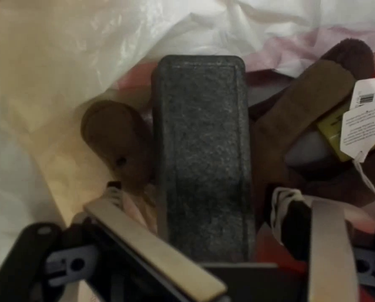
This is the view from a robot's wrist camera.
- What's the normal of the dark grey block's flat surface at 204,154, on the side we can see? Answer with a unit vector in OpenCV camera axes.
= x=0.22, y=-0.10, z=-0.97
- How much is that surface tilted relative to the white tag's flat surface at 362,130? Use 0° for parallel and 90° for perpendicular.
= 20°.
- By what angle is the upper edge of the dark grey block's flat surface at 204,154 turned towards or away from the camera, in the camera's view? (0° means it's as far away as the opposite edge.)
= Away by 5°.
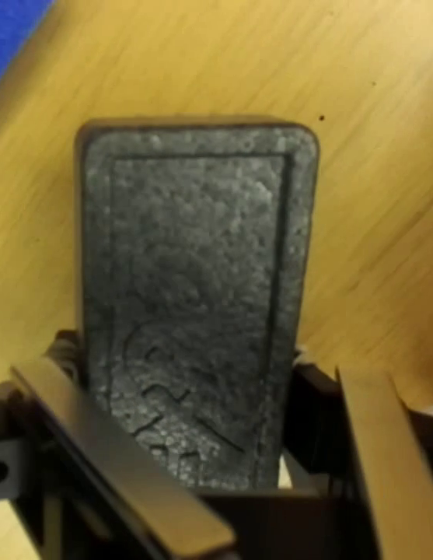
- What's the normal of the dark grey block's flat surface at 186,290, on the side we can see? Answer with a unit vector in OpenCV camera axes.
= x=0.22, y=0.31, z=-0.93
